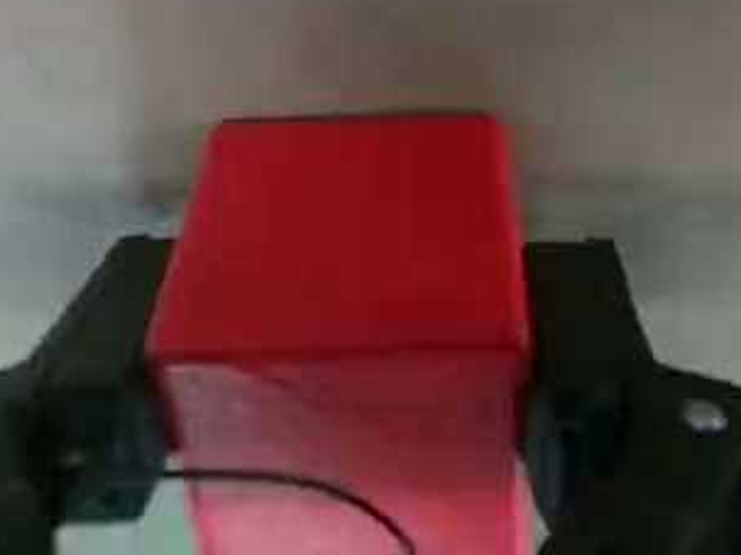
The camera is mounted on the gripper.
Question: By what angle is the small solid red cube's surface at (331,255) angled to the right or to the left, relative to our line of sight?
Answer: To the left by 7°

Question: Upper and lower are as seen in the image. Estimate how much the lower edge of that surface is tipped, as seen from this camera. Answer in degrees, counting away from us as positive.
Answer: -49

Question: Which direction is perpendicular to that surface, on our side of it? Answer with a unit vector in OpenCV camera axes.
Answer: x=-0.06, y=-0.74, z=-0.67

